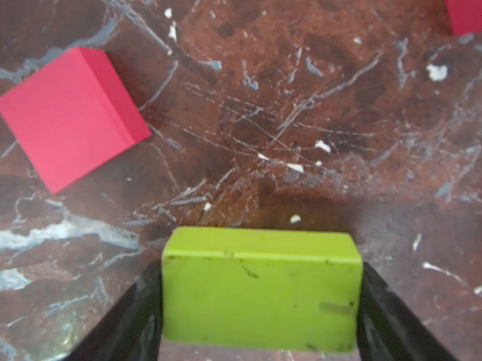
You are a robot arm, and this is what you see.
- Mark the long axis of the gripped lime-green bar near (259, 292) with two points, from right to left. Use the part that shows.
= (366, 302) and (156, 282)
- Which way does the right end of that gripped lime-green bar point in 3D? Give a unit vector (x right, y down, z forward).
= (0.99, 0.08, -0.06)
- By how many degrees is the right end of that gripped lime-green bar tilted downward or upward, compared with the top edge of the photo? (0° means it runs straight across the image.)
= down by 5°
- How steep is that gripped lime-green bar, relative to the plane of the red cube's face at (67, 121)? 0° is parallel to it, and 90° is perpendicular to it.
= 0°
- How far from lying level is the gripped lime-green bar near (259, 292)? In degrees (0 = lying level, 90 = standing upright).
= 0°
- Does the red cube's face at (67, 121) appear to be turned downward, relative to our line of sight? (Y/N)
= Y
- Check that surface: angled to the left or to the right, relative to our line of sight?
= left
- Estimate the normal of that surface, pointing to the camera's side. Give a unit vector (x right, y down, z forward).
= (-0.09, 0.34, -0.94)
